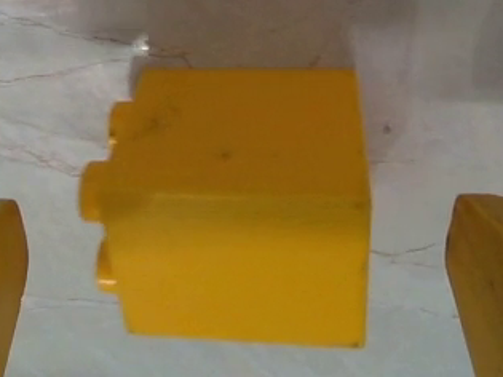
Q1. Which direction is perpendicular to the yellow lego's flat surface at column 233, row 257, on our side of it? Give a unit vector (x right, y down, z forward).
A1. (-0.09, 0.70, -0.71)

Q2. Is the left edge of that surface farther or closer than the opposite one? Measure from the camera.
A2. Farther

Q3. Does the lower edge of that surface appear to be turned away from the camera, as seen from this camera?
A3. Yes

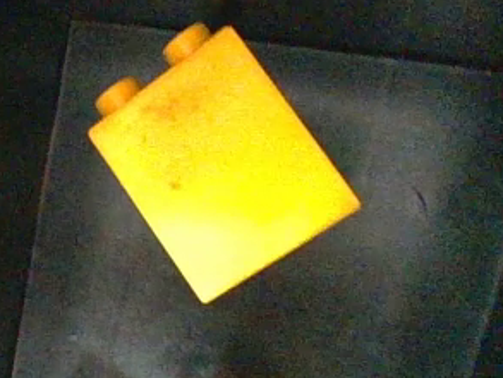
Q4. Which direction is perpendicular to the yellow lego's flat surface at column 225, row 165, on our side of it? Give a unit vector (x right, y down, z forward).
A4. (-0.04, 0.05, -1.00)

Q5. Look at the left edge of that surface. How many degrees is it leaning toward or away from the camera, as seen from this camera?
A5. 4 deg away from the camera

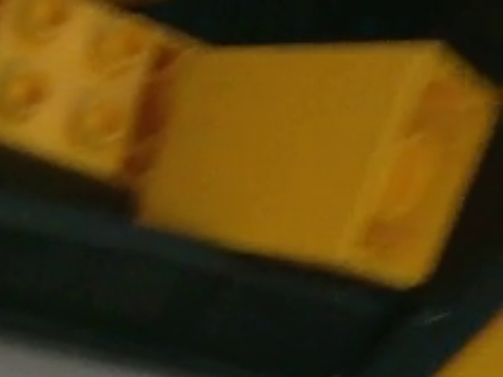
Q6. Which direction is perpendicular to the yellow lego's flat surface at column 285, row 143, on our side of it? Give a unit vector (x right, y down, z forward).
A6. (-0.46, -0.25, -0.85)

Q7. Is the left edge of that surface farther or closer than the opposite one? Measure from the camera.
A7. Farther

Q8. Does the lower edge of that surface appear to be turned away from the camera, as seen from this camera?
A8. No

